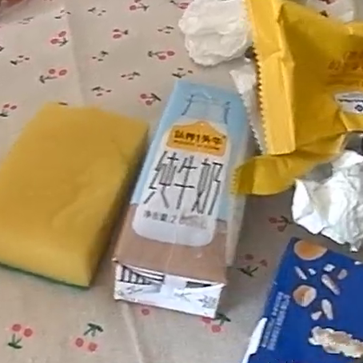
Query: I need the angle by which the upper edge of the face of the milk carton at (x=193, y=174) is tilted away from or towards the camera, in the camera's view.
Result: 41° away
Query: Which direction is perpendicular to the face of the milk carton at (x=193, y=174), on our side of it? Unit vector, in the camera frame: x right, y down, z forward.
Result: (0.07, -0.65, -0.76)
